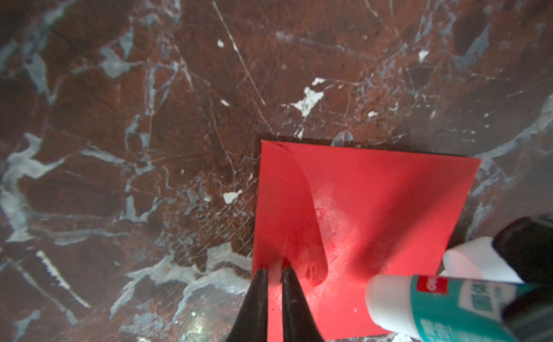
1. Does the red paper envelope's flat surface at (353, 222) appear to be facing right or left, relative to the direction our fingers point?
right
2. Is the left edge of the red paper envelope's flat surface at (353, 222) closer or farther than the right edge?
closer
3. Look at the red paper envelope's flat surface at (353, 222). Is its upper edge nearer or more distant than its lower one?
nearer
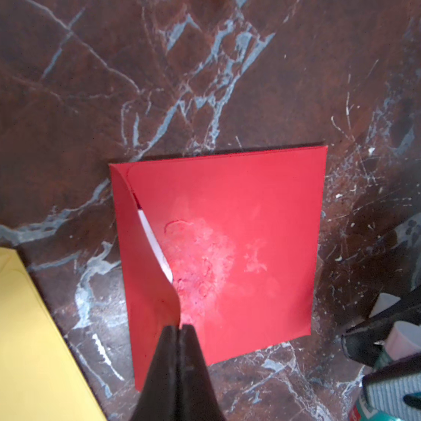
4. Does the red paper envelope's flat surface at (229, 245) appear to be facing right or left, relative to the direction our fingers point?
right
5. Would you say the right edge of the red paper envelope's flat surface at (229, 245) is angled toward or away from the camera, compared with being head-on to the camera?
away from the camera
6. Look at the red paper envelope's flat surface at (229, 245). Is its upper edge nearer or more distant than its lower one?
nearer
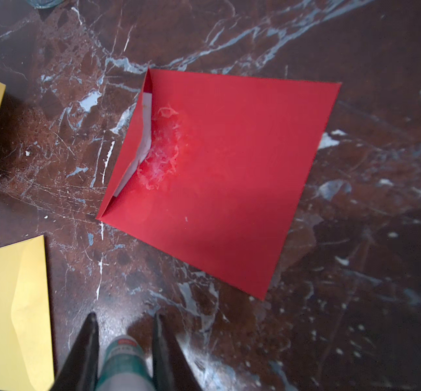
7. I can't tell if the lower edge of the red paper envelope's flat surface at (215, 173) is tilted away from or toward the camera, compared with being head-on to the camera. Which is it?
toward the camera
